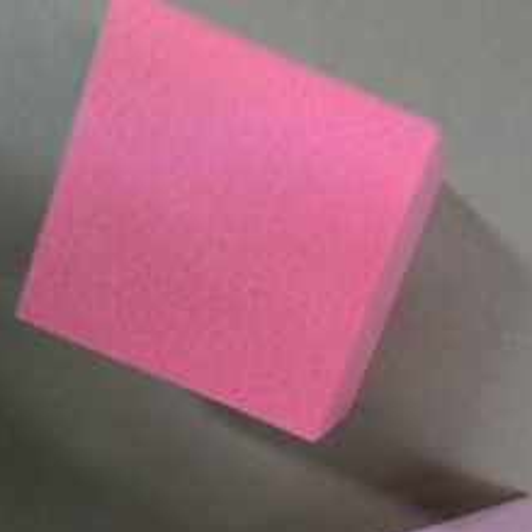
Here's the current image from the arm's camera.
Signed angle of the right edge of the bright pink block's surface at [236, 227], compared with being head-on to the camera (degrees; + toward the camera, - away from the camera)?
13

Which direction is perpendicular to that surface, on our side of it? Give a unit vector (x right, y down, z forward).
(-0.20, -0.09, -0.98)

